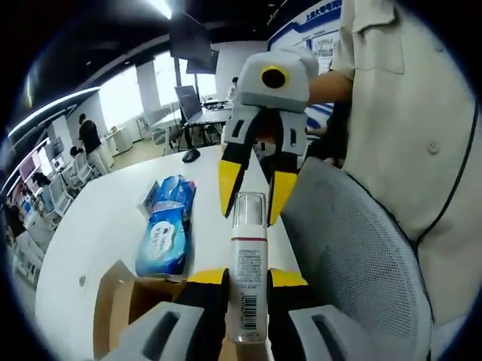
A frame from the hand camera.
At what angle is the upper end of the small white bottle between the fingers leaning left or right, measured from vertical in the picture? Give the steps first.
Ends: upper (249,193); lower (247,343)
Result: 1 degree right.

